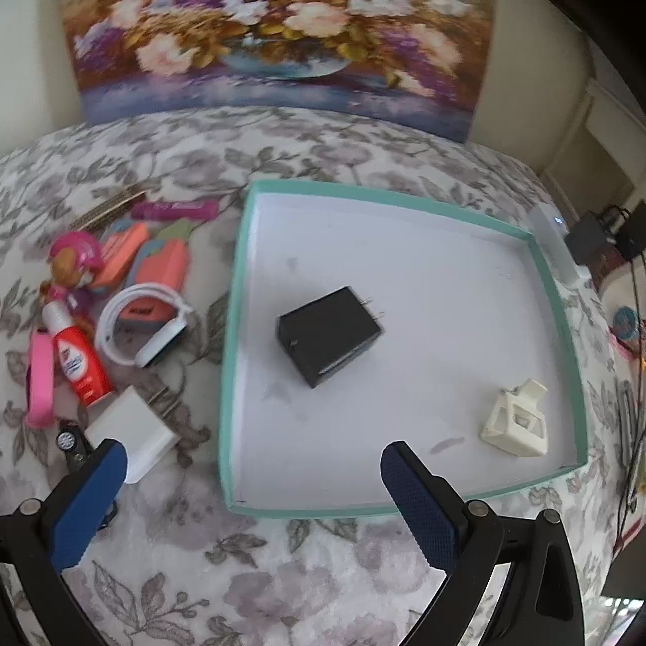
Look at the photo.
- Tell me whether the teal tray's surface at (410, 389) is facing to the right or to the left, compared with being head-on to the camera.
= To the right
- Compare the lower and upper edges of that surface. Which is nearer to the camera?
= The lower edge
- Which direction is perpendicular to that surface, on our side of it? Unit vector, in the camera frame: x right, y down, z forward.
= (0.17, -0.43, -0.89)
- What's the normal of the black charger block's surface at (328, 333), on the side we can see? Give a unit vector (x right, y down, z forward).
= (0.24, -0.47, -0.85)
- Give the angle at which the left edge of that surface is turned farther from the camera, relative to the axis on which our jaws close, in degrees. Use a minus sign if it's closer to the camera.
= -2
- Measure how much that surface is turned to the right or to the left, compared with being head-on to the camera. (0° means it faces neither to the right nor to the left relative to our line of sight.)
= 17 deg to the right
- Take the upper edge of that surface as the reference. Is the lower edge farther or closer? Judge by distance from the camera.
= Closer
